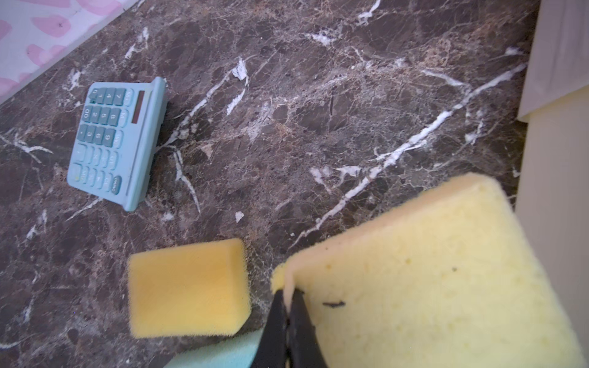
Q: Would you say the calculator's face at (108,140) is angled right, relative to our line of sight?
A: No
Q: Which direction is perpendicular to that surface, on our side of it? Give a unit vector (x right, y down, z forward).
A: (-0.30, -0.12, -0.94)
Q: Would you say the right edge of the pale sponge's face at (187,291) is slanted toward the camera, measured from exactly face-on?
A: Yes
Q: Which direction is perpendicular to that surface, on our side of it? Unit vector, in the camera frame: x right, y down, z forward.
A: (-0.18, -0.09, -0.98)
